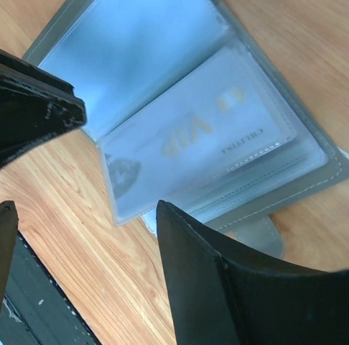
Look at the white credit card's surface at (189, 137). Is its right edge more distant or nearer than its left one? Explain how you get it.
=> Normal (right, down, forward): [-0.43, -0.10, -0.90]
Result: Nearer
